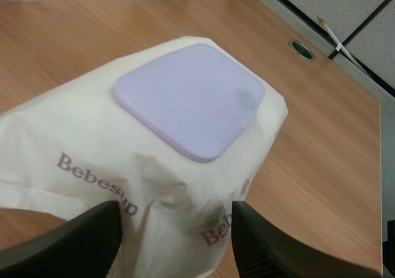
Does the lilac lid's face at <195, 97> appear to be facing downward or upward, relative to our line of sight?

Upward

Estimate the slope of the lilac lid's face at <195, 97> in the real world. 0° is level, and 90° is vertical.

2 degrees

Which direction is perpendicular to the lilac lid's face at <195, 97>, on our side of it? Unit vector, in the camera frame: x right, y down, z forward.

(0.41, -0.56, -0.73)

